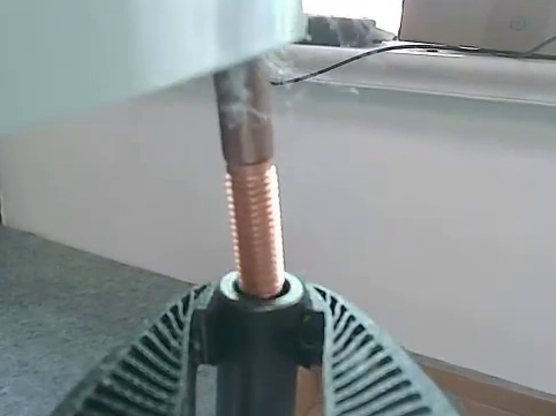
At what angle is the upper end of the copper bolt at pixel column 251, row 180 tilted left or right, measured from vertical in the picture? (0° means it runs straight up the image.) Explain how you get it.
Ends: upper column 239, row 61; lower column 263, row 297
Result: Left by 6°.
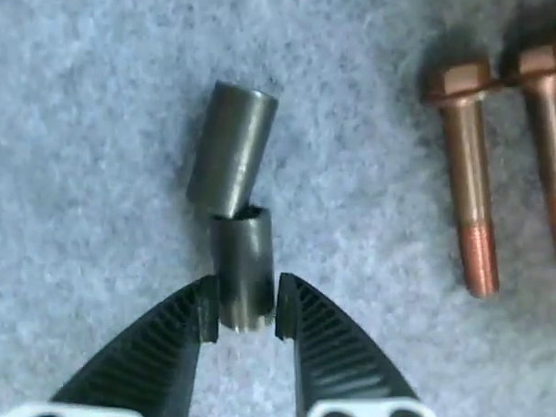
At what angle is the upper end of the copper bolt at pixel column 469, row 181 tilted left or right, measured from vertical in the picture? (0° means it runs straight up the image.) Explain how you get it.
Ends: upper column 455, row 66; lower column 484, row 297
Result: Left by 7°.
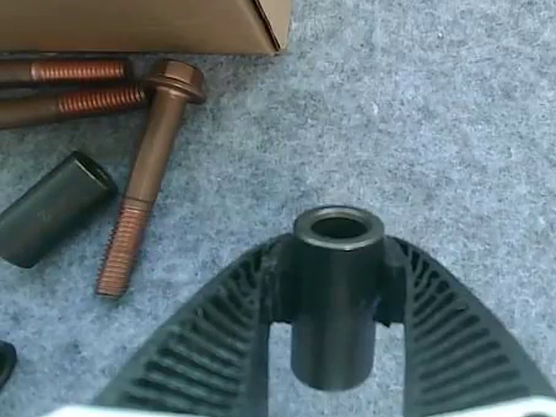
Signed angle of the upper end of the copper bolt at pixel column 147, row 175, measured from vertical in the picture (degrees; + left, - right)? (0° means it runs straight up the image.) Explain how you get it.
Ends: upper column 183, row 62; lower column 109, row 296
Result: -18
